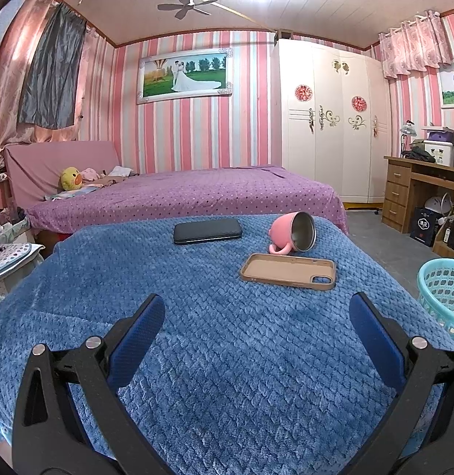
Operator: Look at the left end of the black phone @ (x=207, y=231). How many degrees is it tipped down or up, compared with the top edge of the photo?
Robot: 6° down
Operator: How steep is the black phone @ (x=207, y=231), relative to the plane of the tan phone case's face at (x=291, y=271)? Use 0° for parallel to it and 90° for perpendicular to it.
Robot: 2°
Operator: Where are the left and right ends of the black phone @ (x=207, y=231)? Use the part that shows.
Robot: (x=173, y=235) and (x=241, y=227)
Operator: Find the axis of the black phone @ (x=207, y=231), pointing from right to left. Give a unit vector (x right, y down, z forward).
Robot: x=-0.99, y=0.11, z=-0.11
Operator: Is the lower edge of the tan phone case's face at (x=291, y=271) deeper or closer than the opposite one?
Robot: Closer
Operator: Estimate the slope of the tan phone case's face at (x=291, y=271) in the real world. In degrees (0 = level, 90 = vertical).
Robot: 3°
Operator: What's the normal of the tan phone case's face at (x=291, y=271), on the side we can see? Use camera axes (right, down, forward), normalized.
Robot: x=-0.09, y=-0.91, z=-0.40
